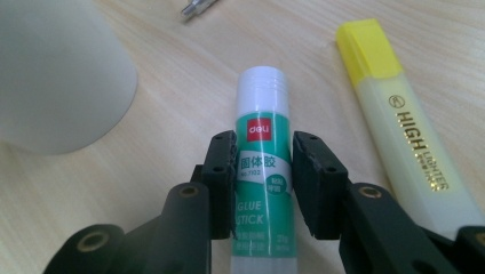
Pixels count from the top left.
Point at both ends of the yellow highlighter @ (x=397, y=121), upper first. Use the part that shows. (x=351, y=19) and (x=451, y=239)
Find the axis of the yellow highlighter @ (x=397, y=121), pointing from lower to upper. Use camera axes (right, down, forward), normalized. (-0.12, -0.89, 0.44)
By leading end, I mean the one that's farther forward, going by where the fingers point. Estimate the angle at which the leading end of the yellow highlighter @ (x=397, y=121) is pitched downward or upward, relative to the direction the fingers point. 46° up.
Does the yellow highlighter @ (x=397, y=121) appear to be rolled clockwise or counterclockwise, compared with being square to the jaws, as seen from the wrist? CCW.
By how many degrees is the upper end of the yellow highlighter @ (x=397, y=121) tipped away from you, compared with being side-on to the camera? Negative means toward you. 24
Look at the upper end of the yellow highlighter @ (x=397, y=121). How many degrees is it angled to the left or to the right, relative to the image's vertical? 24° left.
